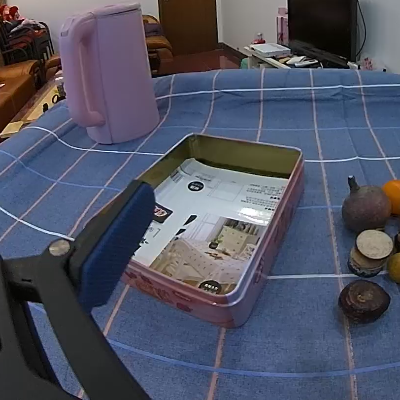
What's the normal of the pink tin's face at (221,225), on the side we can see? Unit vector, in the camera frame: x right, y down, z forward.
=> x=-0.14, y=-0.76, z=-0.64
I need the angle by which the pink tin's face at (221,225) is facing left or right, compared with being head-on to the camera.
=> 9° left.
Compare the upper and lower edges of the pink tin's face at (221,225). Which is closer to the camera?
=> Lower.
